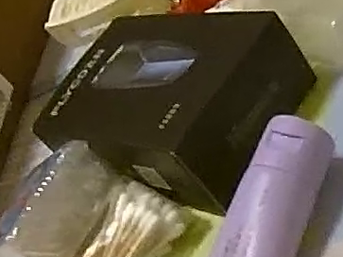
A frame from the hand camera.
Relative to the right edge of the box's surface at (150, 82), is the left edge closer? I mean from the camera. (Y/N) N
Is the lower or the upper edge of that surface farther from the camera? Upper
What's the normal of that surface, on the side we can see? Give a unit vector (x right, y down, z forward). [-0.54, -0.65, -0.54]
